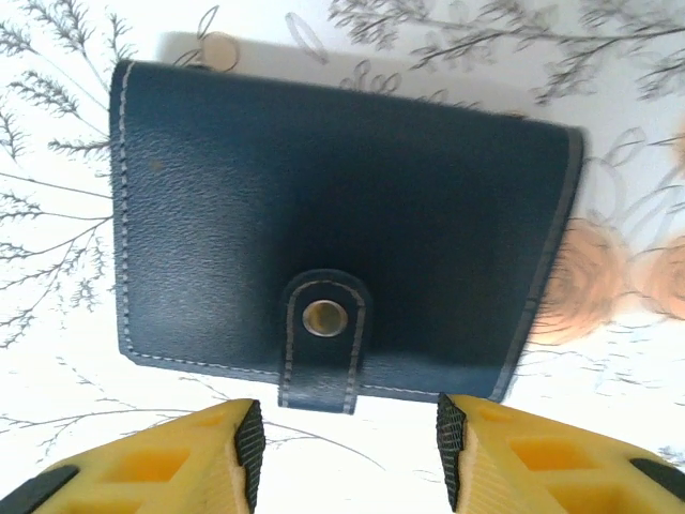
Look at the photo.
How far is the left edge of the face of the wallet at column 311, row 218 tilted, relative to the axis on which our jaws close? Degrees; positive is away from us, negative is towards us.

1

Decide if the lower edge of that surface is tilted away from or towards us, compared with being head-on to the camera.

away

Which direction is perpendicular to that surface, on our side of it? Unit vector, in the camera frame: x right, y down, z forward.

x=-0.02, y=0.33, z=-0.94

